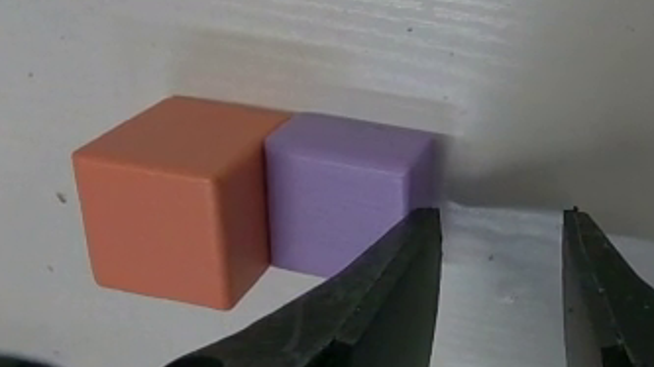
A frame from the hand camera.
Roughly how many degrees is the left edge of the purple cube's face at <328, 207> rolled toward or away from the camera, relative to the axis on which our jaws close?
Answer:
away from the camera by 11°
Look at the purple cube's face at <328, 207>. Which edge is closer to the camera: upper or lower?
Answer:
the upper edge
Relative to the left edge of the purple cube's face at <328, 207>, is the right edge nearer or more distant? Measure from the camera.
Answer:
nearer
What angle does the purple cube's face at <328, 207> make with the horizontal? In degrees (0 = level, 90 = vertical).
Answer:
1°
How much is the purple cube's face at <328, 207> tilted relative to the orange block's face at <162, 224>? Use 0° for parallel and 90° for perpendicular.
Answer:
1°
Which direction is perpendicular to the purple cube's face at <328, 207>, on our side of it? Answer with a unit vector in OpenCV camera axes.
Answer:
[-0.42, 0.42, -0.80]
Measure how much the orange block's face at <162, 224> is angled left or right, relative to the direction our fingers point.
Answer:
left by 12°
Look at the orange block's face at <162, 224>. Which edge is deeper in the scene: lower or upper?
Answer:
the lower edge
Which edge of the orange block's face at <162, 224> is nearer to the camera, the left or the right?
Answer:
the right edge
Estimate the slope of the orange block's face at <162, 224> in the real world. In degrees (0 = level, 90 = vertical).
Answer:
1°
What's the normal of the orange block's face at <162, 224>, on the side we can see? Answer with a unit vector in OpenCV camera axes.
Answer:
[-0.41, 0.43, -0.81]
